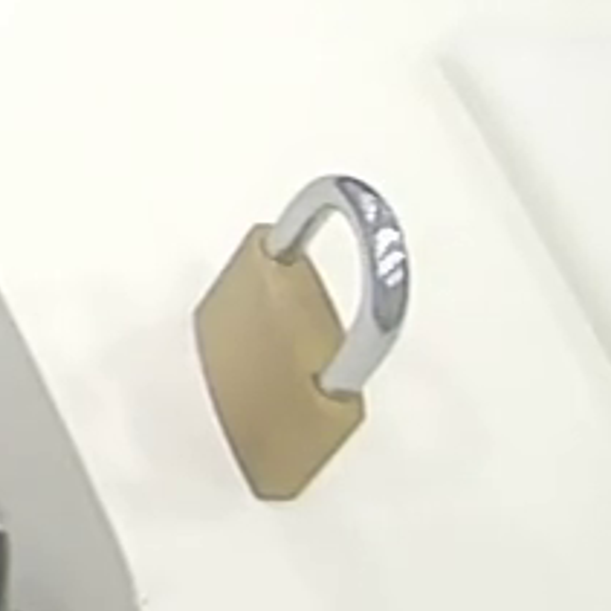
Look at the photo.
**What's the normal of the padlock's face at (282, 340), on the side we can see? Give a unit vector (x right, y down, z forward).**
[-0.84, -0.03, -0.54]

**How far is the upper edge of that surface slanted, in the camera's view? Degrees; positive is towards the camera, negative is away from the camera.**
-3

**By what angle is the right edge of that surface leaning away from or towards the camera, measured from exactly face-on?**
towards the camera by 58°

